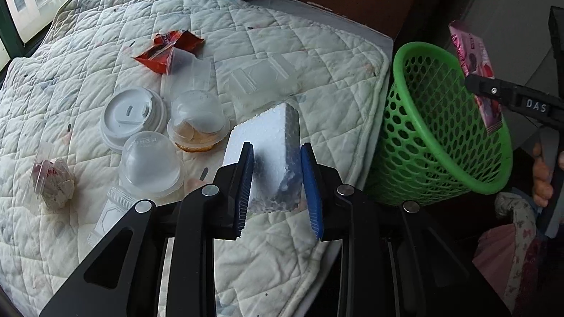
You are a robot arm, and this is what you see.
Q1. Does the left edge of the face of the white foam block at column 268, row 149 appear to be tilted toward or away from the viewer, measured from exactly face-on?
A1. Away.

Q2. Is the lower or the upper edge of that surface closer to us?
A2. The lower edge.

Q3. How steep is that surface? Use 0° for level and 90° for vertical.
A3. 44 deg.

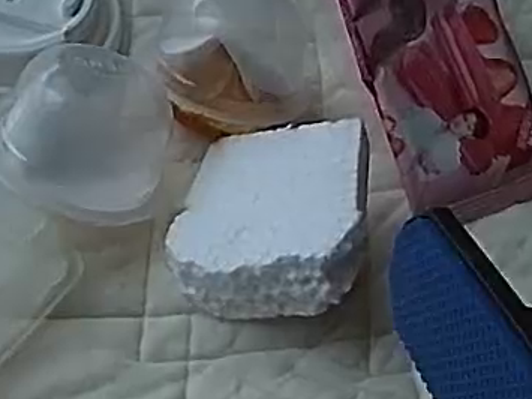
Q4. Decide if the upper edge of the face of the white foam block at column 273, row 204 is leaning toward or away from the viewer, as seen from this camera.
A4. Away.

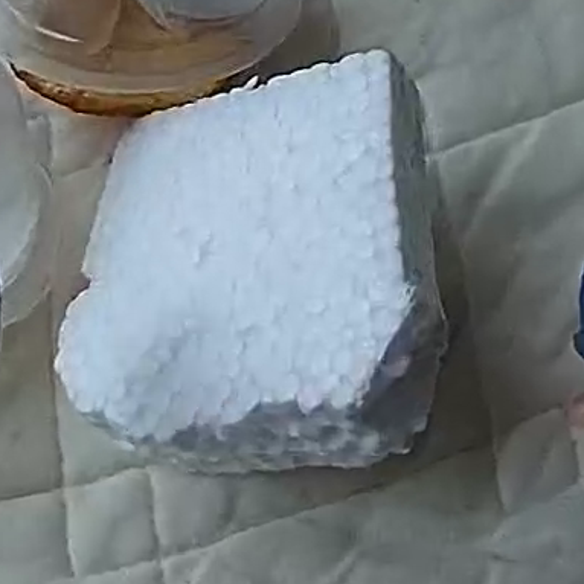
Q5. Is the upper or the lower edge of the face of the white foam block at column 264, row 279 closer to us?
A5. The lower edge.

